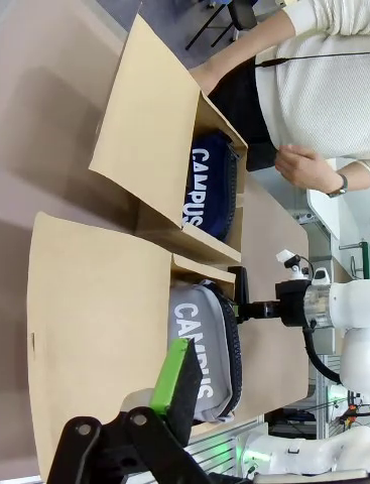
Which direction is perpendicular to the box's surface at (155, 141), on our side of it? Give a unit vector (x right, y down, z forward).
x=0.89, y=-0.05, z=-0.46
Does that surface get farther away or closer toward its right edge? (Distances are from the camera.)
Farther away
